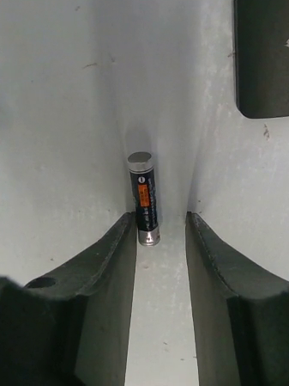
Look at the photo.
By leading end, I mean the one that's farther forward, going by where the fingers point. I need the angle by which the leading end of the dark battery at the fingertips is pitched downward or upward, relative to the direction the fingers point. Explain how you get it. Ends: upper <140, 151>; lower <149, 245>
Axis, lower to upper (right, down, forward): (-0.08, -0.83, -0.55)
Fingers: (0.03, -0.80, 0.60)
Result: Up by 71 deg.
